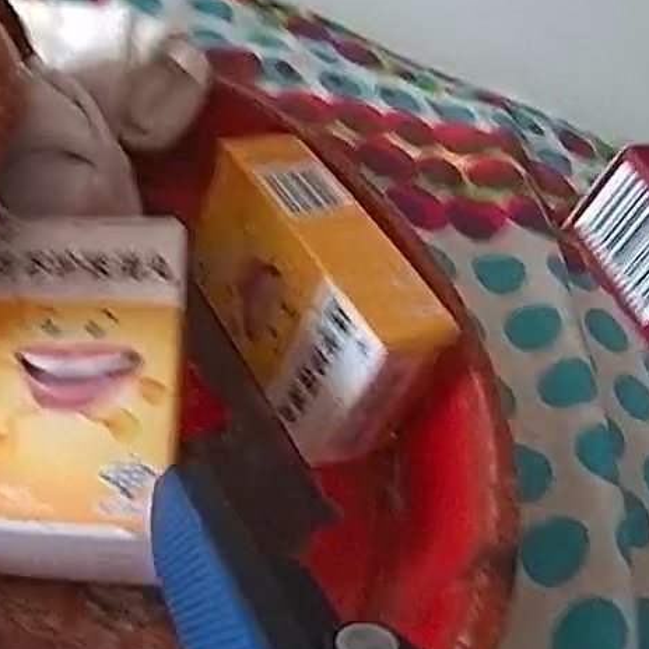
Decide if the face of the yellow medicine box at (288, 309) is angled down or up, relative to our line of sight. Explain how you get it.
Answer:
Normal (right, down, forward): x=-0.76, y=0.17, z=-0.63
Result: down
